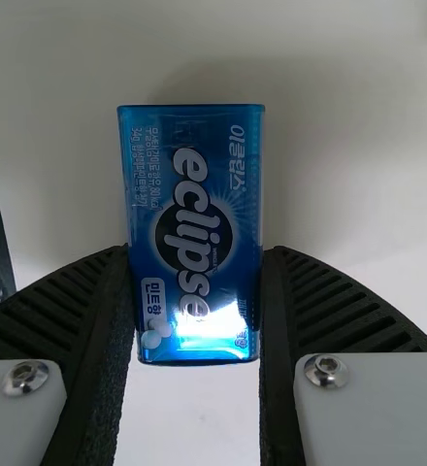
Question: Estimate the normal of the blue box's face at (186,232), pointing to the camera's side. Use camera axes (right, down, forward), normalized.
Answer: (-0.02, 0.24, -0.97)

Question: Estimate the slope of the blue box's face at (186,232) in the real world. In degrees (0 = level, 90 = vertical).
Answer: 4 degrees

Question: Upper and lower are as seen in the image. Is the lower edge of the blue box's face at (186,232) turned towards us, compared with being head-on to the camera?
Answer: no

